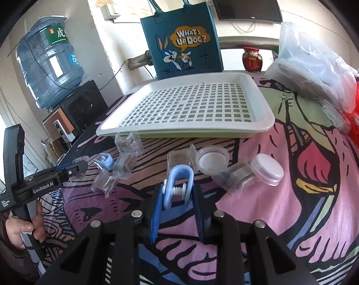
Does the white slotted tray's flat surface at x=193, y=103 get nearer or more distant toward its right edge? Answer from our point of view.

Nearer

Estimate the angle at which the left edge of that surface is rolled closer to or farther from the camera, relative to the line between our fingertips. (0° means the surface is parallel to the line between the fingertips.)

Farther from the camera by 15°

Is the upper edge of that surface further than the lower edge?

Yes

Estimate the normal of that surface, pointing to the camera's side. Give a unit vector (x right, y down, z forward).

[-0.24, -0.73, -0.64]

